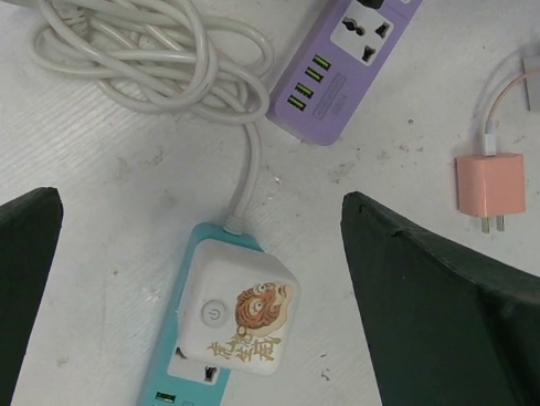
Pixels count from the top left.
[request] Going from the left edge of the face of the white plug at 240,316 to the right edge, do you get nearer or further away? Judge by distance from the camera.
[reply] Further away
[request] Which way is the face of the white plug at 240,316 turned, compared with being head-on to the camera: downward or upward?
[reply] Downward
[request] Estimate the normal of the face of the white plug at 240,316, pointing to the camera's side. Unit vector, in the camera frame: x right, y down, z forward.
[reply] x=0.20, y=0.10, z=-0.97
